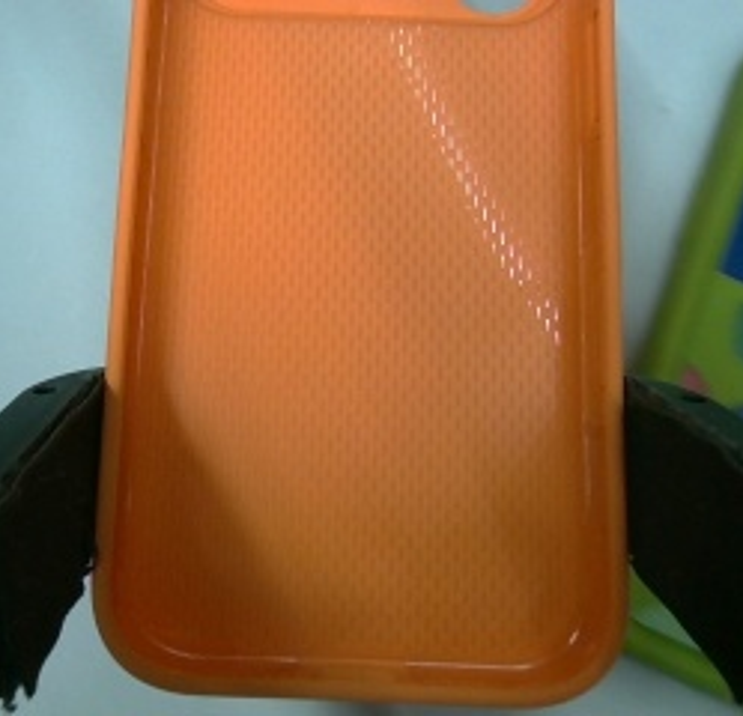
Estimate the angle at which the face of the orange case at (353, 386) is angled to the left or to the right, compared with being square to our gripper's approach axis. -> 3 deg left
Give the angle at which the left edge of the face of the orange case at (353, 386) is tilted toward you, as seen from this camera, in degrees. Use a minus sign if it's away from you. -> 3
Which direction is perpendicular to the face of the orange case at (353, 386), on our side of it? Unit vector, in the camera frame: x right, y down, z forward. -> x=0.09, y=-0.13, z=-0.99
